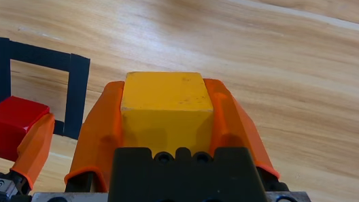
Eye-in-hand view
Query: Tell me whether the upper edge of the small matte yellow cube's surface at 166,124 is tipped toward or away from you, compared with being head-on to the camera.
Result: toward me
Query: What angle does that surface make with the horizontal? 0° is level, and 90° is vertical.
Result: 5 deg
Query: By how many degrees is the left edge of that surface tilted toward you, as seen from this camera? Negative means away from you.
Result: 2
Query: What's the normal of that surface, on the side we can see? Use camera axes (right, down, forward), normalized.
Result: x=0.07, y=0.48, z=-0.87
